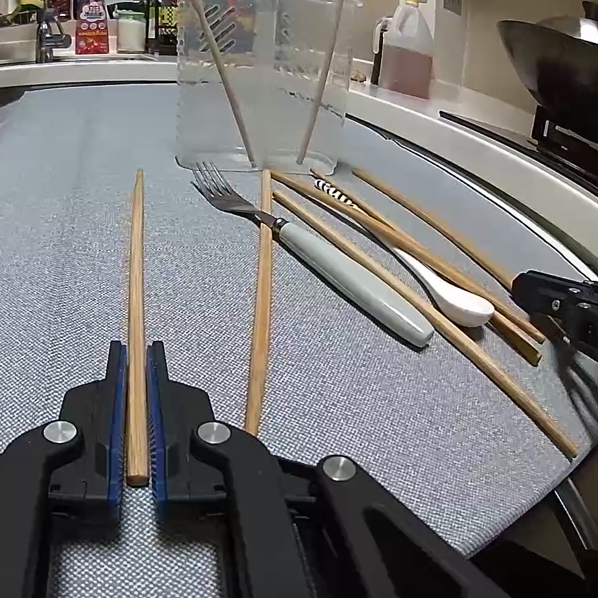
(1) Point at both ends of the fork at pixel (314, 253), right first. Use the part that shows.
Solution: (431, 338) and (190, 174)
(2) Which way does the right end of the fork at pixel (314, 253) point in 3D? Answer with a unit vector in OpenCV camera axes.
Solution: (0.63, 0.52, -0.58)
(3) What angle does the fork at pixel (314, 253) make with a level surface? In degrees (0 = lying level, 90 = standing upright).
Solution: 2°
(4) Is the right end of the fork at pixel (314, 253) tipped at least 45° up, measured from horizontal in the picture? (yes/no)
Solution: No
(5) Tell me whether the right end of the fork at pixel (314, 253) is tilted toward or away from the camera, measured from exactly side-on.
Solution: Toward
